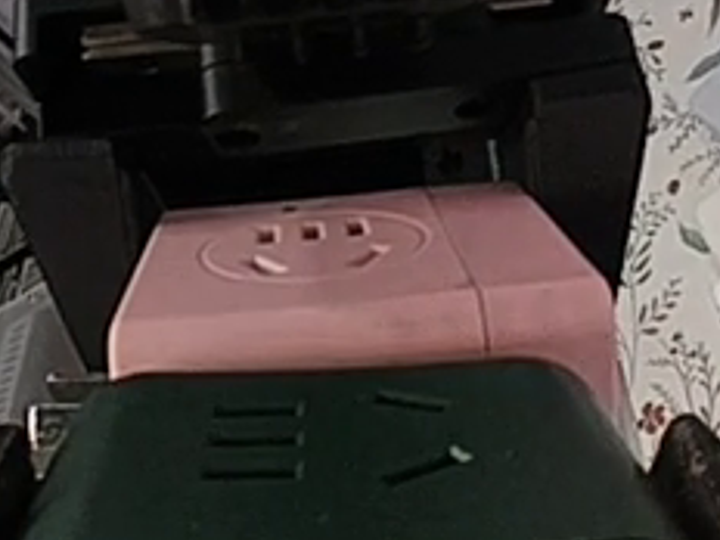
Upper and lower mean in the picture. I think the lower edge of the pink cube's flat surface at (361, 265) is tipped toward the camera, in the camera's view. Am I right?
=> yes
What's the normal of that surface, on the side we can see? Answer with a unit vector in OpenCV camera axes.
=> (-0.06, -0.93, -0.37)
